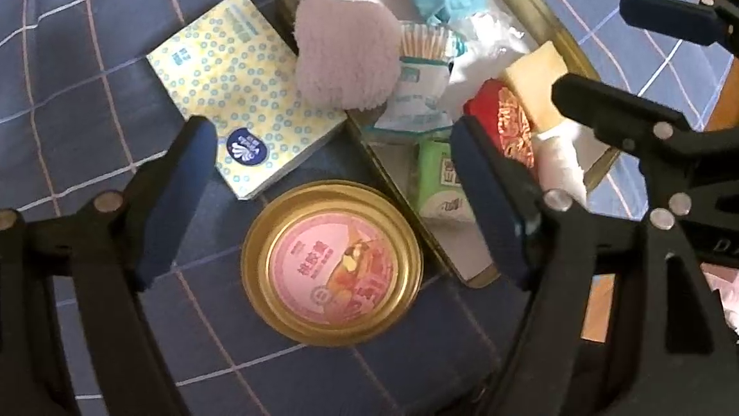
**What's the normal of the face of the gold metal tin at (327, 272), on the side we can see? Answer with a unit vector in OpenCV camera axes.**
x=0.12, y=-0.04, z=-0.99

